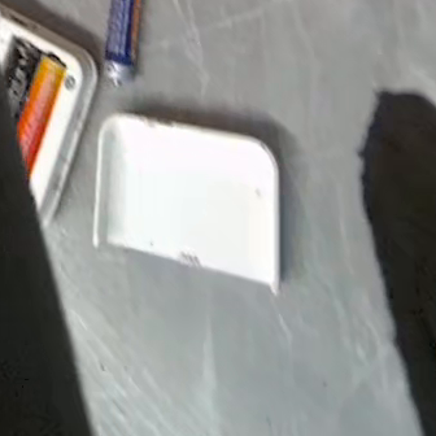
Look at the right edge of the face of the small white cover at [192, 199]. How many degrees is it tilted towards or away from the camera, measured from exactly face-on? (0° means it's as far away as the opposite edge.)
14 degrees towards the camera.
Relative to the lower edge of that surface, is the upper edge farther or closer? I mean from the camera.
Closer.
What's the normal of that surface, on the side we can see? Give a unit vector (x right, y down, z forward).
(-0.22, 0.16, -0.96)
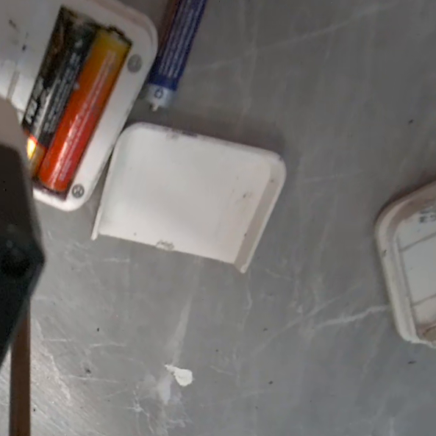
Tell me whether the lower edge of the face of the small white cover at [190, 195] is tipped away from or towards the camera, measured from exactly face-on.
Away from the camera.
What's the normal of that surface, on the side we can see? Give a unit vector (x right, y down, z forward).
(0.27, 0.25, -0.93)
